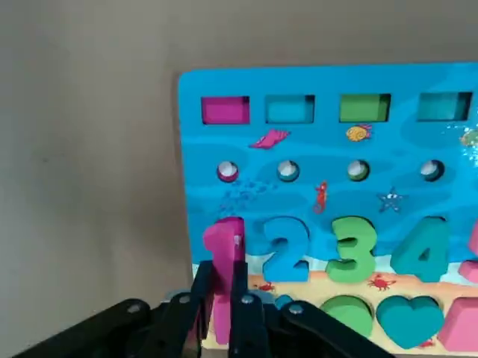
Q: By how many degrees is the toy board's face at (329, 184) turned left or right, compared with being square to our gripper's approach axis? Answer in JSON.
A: {"direction": "left", "degrees": 2}
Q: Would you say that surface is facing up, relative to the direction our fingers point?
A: no
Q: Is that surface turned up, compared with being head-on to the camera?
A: no
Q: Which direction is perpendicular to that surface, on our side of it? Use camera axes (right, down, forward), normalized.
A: [-0.06, 0.26, -0.96]
